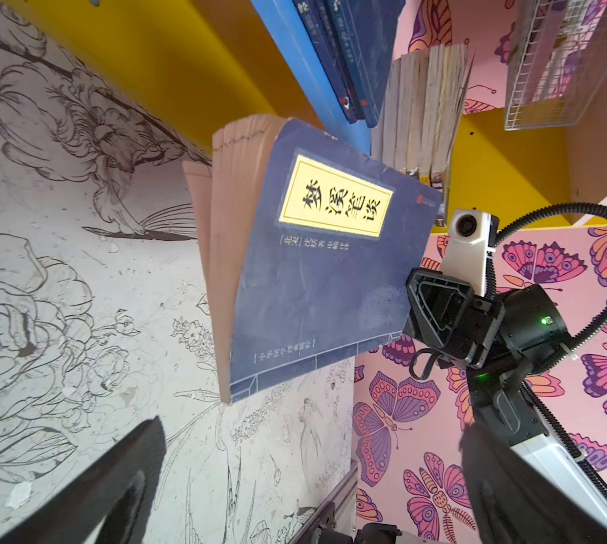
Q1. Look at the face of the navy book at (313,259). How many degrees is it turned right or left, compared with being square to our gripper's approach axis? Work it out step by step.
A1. Normal (right, down, forward): x=0.67, y=0.32, z=-0.67
Fingers: x=0.01, y=-0.46, z=0.89
Result: right by 43°

